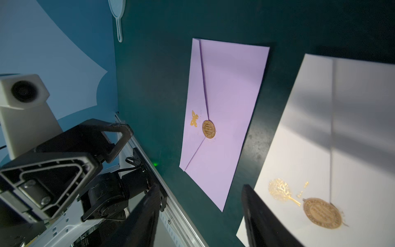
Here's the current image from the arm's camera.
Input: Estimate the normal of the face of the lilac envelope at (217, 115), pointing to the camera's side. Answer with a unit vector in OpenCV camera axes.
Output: x=-0.72, y=0.23, z=-0.66
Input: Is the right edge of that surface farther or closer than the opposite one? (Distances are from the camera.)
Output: Closer.
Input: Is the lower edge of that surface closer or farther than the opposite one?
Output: Farther.
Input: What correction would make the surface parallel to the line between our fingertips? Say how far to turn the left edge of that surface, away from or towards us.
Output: Turn it 45° towards us.
